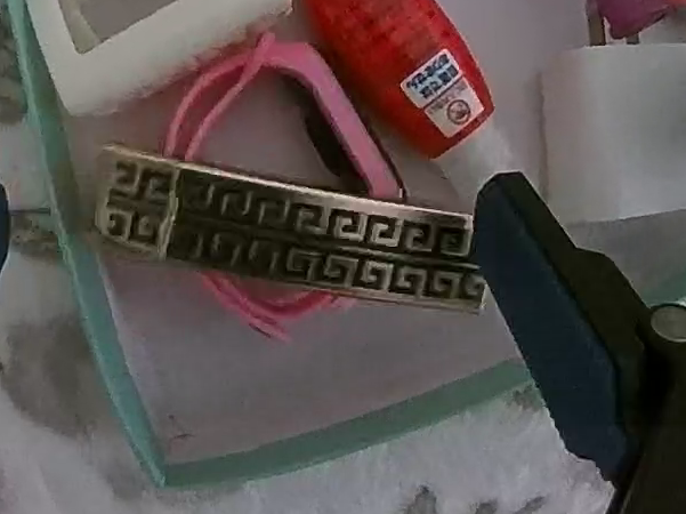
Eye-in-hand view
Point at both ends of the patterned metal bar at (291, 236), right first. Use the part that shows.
(491, 272) and (93, 188)
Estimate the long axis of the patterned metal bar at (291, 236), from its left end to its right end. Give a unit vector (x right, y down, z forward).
(0.96, 0.20, 0.18)
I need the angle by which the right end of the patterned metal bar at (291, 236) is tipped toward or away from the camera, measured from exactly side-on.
Away by 6 deg.
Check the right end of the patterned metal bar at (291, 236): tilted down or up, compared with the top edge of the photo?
Down.
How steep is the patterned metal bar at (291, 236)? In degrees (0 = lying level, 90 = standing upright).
2 deg.
